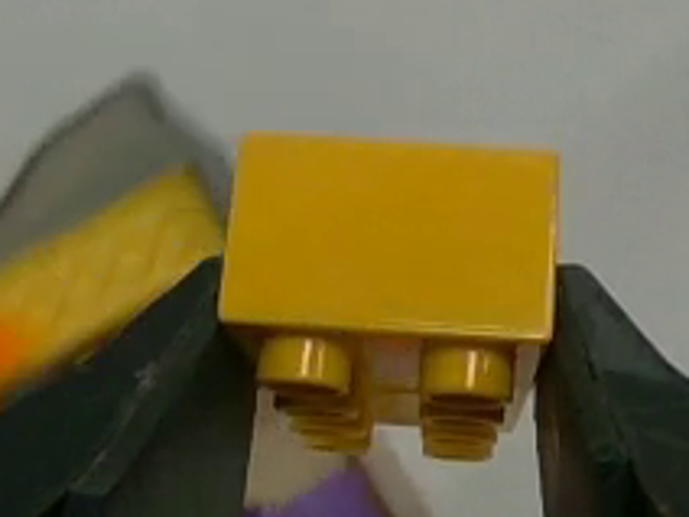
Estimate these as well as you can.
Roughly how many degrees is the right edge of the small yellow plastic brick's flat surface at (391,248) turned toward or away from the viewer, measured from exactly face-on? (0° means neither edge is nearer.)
5 degrees toward the viewer
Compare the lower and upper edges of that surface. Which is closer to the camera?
the lower edge
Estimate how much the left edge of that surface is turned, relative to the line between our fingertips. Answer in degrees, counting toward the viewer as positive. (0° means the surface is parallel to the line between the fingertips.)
-2
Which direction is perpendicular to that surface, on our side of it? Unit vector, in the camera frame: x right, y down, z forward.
(-0.12, -0.23, -0.96)
